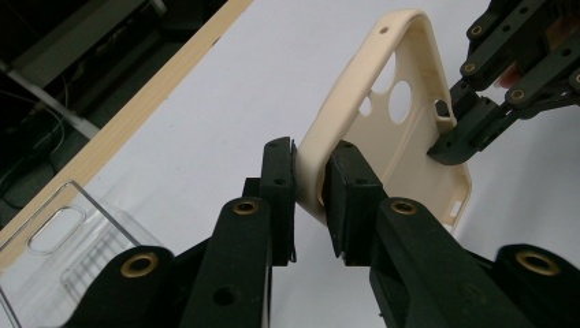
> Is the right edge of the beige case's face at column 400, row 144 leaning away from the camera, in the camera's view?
yes
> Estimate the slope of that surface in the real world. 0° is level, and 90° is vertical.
68 degrees
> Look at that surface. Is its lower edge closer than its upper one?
no
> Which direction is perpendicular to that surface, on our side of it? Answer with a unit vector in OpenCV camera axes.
(0.57, 0.25, -0.79)
